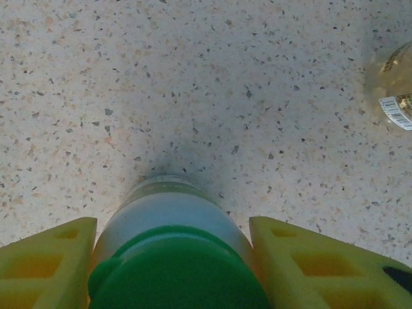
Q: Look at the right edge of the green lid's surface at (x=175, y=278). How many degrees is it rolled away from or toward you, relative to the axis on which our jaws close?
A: 4° away
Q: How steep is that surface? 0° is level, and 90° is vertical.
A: 3°
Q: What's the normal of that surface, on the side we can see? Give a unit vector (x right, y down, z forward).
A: x=0.17, y=-0.03, z=-0.98
